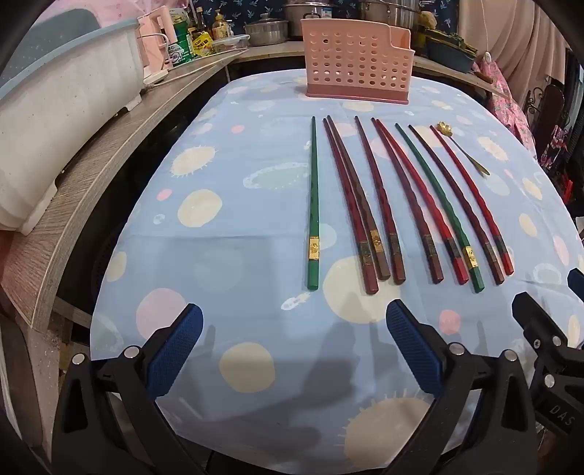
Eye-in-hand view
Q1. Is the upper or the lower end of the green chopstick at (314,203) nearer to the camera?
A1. lower

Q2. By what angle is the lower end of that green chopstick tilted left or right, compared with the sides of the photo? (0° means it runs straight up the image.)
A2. 0°

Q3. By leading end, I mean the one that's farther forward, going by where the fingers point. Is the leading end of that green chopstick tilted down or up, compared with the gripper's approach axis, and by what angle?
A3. up by 40°

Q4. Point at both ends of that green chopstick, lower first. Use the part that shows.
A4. (312,290) and (313,116)

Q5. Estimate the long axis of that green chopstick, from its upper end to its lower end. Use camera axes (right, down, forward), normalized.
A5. [-0.06, 0.82, -0.57]

